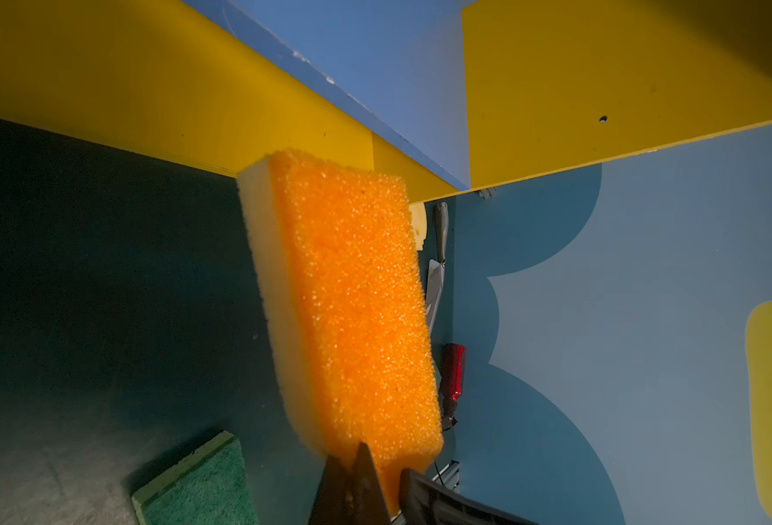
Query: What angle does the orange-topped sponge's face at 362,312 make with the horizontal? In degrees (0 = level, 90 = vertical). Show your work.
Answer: Normal (right, down, forward): x=0.78, y=-0.18, z=-0.60
Up: x=0.87, y=-0.07, z=-0.49
Result: 10°
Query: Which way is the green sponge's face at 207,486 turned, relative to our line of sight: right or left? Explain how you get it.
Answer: Normal (right, down, forward): x=0.88, y=-0.06, z=-0.47
Result: right
